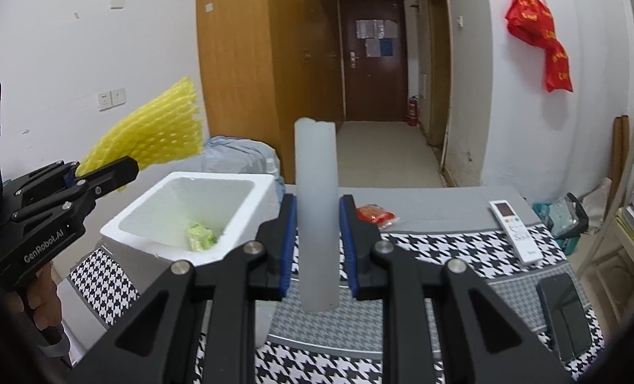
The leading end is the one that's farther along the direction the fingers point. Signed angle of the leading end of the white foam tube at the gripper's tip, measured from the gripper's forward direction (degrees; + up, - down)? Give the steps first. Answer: Ends: upper (x=314, y=117); lower (x=318, y=311)
Axis, lower to upper (right, down, forward): x=-0.02, y=-1.00, z=0.07
Fingers: x=0.00, y=-0.46, z=0.89
Result: 59
